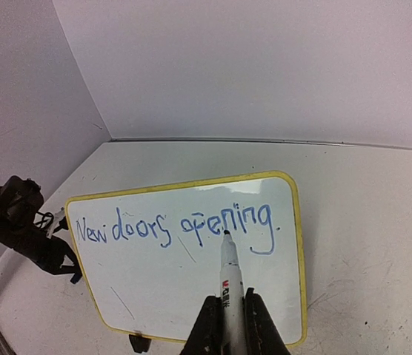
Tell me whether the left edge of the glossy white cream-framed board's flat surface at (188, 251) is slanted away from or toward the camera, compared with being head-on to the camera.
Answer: Away from the camera
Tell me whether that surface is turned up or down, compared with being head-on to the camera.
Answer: Down
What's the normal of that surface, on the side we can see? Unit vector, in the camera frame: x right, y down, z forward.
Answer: (-0.30, 0.14, -0.94)
